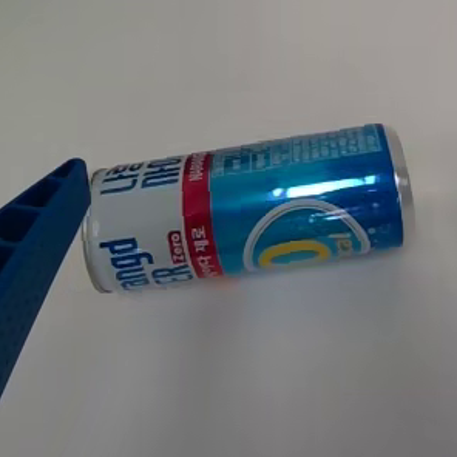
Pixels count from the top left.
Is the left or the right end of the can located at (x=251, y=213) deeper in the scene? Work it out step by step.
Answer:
Ends: left (x=83, y=244); right (x=409, y=183)
Axis, right to left (right, down, forward): (-0.97, 0.15, 0.18)
Result: The left end.
